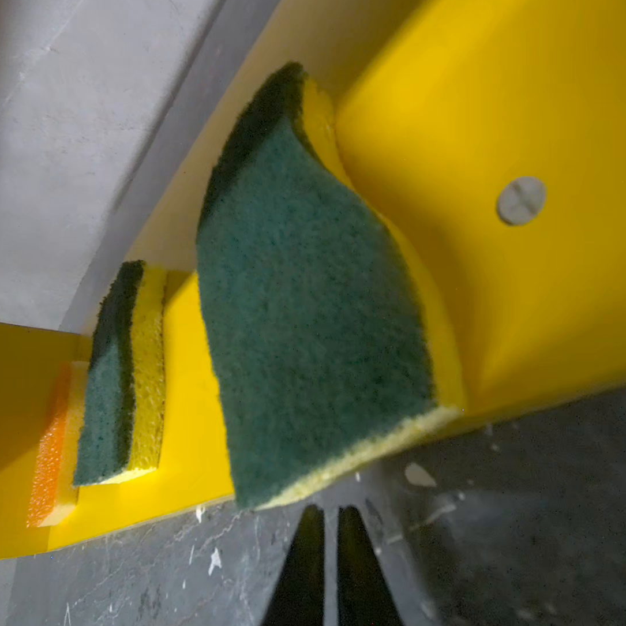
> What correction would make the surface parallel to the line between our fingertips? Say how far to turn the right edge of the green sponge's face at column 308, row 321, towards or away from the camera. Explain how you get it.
Normal (right, down, forward): (-0.73, -0.16, -0.67)
Line between the fingertips: (1.00, 0.00, -0.03)
Result: Turn it away from the camera by 45°
